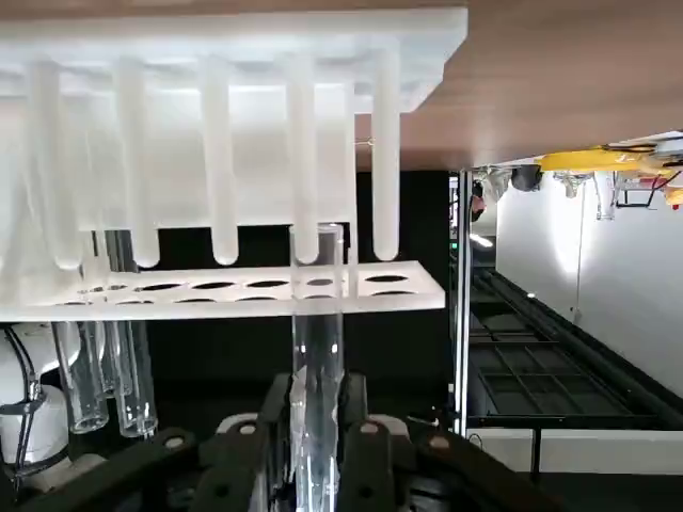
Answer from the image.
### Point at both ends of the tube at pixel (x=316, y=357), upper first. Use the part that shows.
(x=322, y=223) and (x=310, y=511)

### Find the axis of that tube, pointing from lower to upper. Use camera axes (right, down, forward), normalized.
(0.04, -1.00, -0.03)

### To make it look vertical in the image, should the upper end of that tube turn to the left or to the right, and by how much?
turn it left by 2 degrees

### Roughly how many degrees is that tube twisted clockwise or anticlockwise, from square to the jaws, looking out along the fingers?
clockwise by 3 degrees

